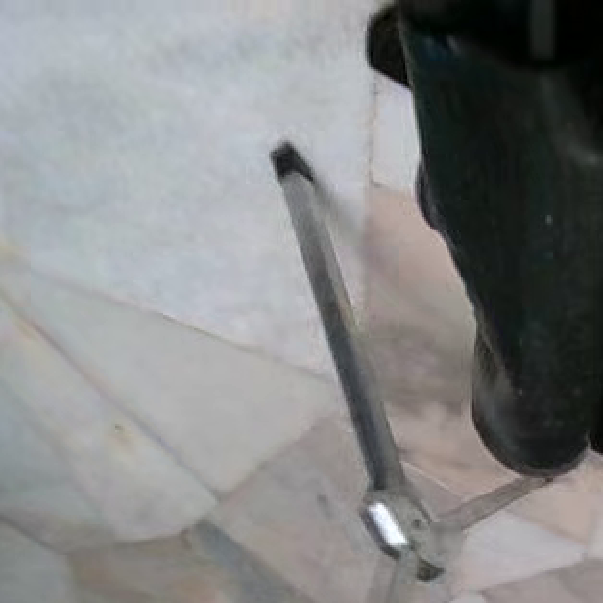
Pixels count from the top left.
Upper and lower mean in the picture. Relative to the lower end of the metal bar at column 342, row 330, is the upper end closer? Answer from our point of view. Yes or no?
no

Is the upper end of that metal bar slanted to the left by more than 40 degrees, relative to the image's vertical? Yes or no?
no

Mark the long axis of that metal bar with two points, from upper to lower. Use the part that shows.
column 284, row 144 and column 393, row 496

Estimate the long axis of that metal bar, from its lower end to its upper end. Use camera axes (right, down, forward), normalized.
x=-0.18, y=-0.73, z=0.65

